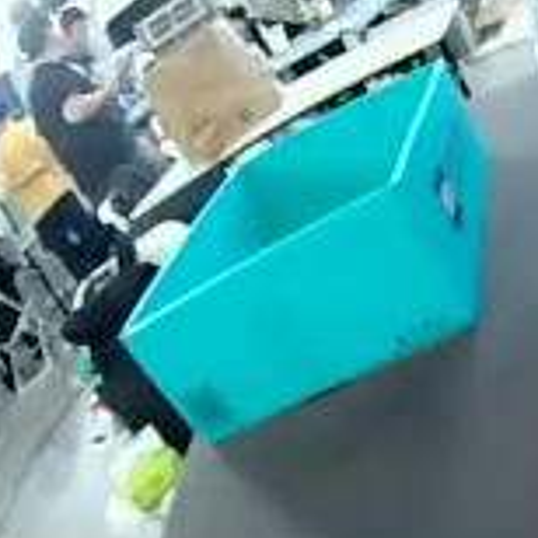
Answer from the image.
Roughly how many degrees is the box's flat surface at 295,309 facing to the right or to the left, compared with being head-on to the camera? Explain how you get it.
Normal (right, down, forward): x=-0.24, y=0.52, z=-0.82
Result: 14 deg to the left

